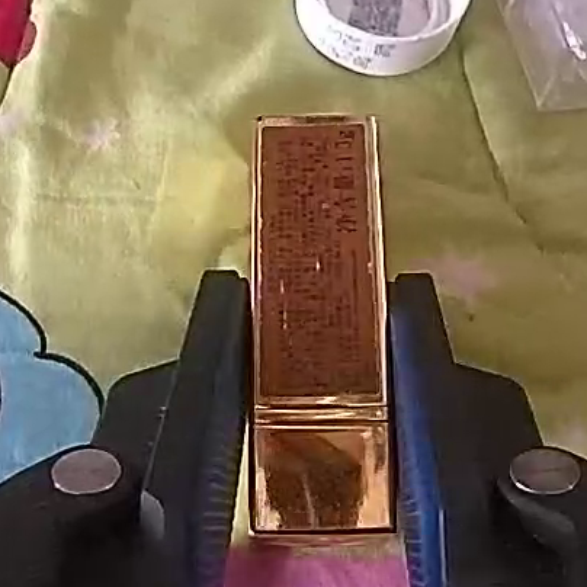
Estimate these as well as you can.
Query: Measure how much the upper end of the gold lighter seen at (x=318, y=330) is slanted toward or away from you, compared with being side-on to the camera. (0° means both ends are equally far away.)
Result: 22 degrees away
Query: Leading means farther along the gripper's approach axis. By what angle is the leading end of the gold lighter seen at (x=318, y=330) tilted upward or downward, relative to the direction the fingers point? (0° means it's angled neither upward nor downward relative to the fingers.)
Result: 38 degrees up
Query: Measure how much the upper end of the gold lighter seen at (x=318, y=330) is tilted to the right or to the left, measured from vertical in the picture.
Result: 1 degree left
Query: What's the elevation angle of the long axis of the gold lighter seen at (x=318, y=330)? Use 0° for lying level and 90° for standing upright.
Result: 1 degree
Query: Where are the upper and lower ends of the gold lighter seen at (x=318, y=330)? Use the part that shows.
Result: (x=314, y=117) and (x=323, y=541)
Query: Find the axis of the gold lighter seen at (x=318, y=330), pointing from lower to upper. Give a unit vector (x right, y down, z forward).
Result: [-0.01, -0.92, 0.39]
